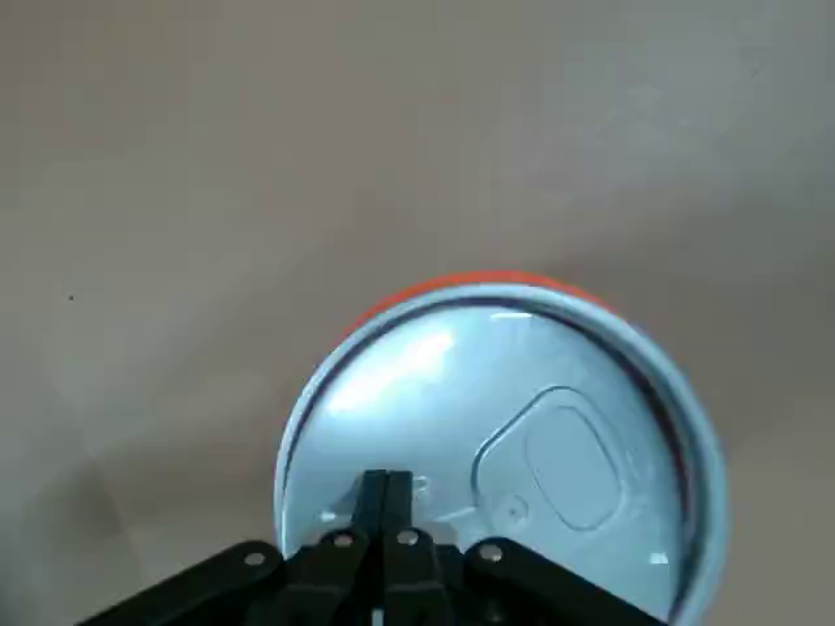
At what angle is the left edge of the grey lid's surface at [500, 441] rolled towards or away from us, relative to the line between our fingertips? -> 1° away
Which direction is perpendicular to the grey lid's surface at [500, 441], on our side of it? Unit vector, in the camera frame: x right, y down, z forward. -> [-0.02, -0.02, -1.00]
